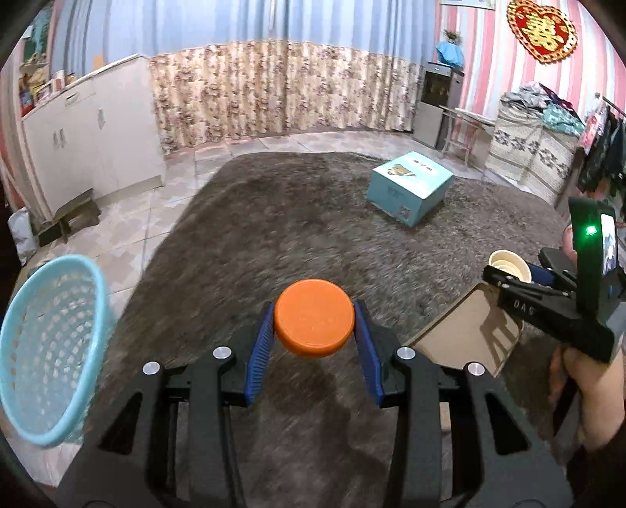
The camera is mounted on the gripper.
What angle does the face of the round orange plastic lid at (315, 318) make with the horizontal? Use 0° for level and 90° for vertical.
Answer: 6 degrees
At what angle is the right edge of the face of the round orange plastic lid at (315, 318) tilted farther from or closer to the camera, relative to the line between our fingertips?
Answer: 4 degrees farther from the camera
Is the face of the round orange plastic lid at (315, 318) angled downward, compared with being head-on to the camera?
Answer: no
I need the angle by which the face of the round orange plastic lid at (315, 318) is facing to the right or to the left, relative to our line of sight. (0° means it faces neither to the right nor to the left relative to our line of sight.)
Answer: 6 degrees to the right
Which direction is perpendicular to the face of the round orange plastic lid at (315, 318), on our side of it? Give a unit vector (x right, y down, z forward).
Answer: [0.09, -0.62, -0.78]
